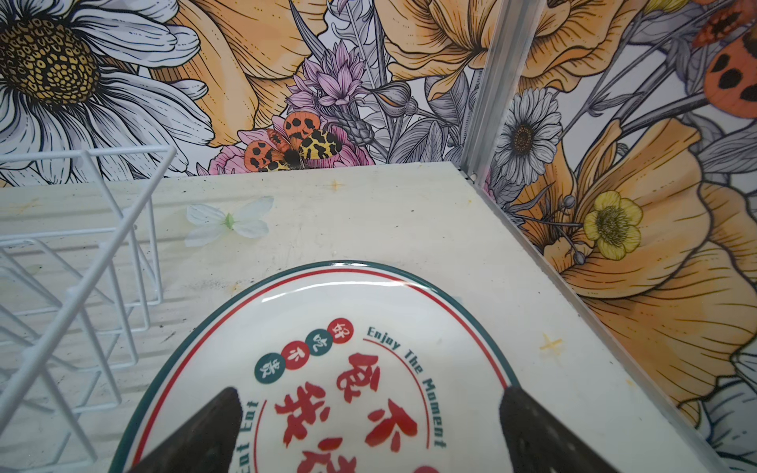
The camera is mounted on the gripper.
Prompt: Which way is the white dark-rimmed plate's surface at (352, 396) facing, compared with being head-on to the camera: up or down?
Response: Up

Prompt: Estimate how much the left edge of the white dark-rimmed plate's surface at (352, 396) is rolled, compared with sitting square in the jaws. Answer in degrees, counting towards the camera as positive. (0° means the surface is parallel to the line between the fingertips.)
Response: 1

